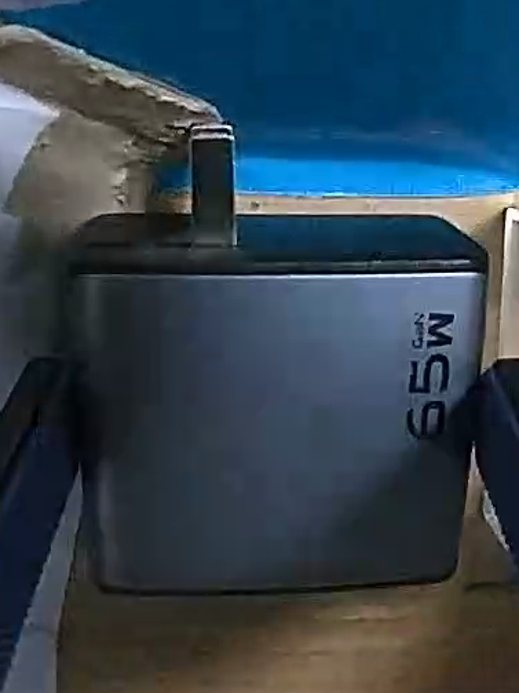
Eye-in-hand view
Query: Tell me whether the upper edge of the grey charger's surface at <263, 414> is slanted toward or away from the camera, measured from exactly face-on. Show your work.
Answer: Normal (right, down, forward): [0.06, 0.30, -0.95]
Result: Toward.
